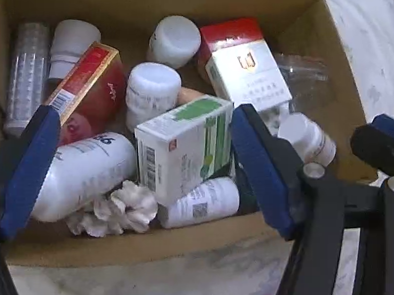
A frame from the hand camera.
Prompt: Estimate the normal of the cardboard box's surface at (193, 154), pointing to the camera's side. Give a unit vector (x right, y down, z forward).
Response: x=0.76, y=0.35, z=-0.55

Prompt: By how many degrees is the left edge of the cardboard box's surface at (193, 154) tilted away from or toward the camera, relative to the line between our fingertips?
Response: 40 degrees toward the camera

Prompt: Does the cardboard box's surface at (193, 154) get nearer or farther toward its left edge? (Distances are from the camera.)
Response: nearer

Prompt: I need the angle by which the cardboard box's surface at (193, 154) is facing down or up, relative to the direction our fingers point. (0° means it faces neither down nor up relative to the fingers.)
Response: 9 degrees up

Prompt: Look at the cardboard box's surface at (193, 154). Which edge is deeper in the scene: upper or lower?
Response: the lower edge

